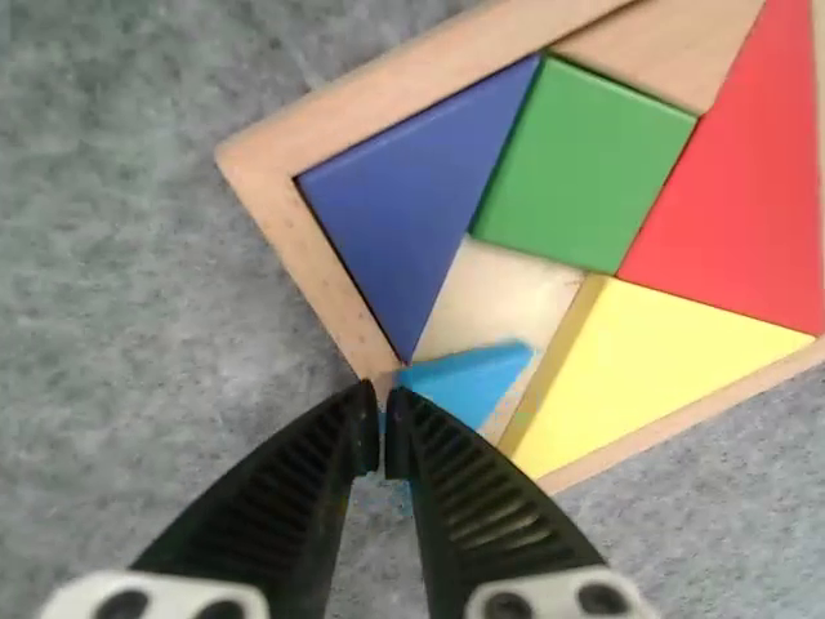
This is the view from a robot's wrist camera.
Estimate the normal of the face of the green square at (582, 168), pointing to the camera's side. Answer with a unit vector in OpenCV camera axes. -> x=0.22, y=0.47, z=-0.86
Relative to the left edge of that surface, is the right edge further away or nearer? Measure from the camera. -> Further away
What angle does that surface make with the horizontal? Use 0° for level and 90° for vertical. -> 1°
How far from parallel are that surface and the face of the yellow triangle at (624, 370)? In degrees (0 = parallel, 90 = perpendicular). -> 0°
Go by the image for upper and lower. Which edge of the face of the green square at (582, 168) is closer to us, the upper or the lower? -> Upper
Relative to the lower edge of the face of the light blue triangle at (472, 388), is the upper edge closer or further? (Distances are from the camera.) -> Closer
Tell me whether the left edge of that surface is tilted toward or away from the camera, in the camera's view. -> Toward
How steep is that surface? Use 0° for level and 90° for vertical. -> 6°
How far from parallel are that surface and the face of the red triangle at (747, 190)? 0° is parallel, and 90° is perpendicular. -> 6°
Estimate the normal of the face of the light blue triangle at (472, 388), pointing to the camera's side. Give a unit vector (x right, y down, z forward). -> x=0.24, y=0.54, z=-0.81
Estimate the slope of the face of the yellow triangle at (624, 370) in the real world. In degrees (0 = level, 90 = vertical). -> 1°
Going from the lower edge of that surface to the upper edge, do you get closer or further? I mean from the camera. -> Closer
